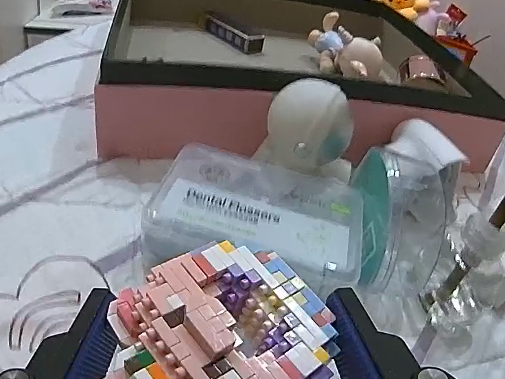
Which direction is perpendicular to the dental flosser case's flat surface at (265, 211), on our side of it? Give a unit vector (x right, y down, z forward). x=0.18, y=-0.74, z=-0.64
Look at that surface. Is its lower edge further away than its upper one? No
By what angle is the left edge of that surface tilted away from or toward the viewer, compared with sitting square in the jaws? Toward the viewer by 7 degrees
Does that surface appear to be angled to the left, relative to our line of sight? No
